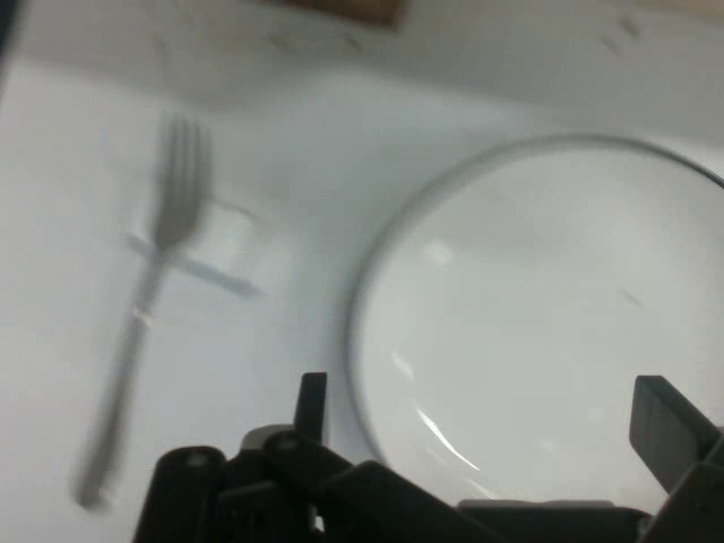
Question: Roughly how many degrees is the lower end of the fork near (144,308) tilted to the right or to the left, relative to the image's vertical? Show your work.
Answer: Ends: lower (84,507); upper (200,124)
Result: 17° left

